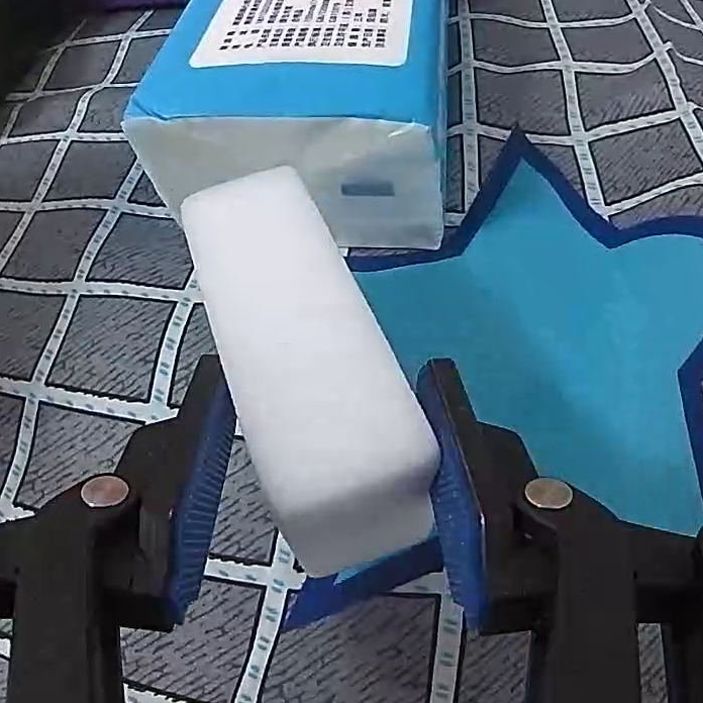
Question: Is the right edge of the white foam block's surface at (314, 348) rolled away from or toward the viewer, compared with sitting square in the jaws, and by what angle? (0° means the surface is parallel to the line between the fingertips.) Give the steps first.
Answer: Normal (right, down, forward): (-0.08, -0.50, -0.86)
Line between the fingertips: (1.00, 0.00, 0.04)
Result: Toward by 7 deg

